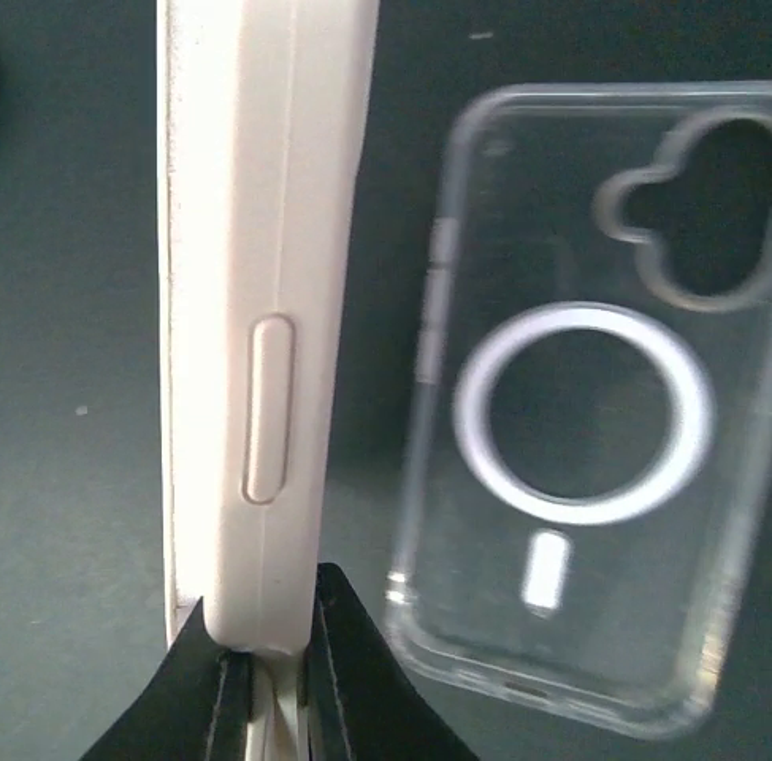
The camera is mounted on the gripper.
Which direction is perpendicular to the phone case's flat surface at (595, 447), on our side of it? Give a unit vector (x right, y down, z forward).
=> (-0.15, 0.13, -0.98)
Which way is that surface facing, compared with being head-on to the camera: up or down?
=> Down.
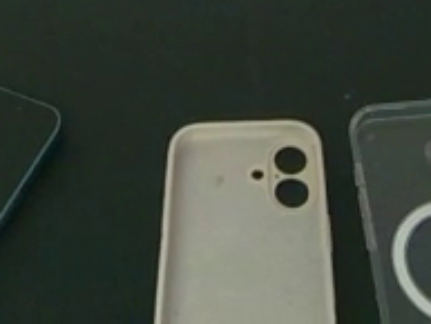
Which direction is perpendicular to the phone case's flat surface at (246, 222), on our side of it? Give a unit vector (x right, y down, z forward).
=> (-0.11, -0.54, -0.83)
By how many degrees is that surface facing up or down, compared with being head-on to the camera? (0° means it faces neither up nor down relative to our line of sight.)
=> Up by 30°.
